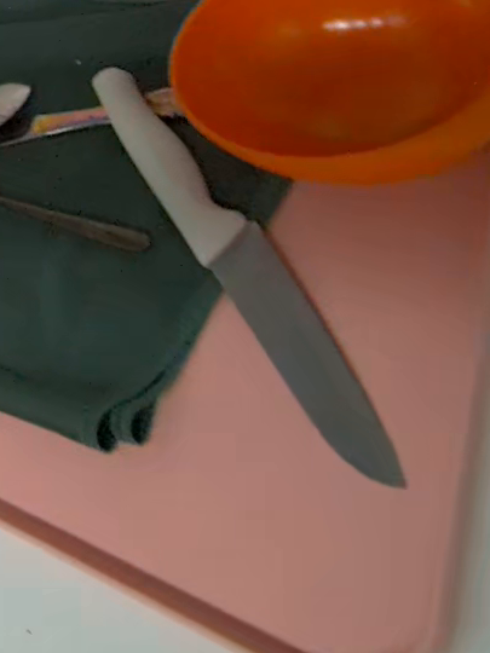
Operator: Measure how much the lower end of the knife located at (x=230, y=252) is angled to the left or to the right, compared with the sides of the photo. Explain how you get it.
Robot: Ends: lower (x=402, y=486); upper (x=97, y=72)
Result: right by 36 deg
